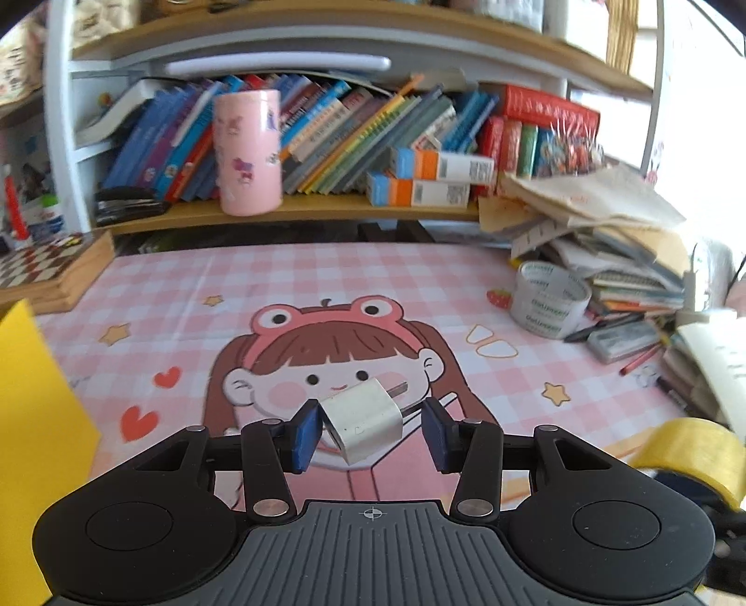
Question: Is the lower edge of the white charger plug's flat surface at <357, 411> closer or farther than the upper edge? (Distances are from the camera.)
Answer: closer

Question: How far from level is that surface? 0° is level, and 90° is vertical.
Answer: 9°

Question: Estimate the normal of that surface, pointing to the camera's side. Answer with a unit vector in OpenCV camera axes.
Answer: [0.01, -0.74, -0.67]

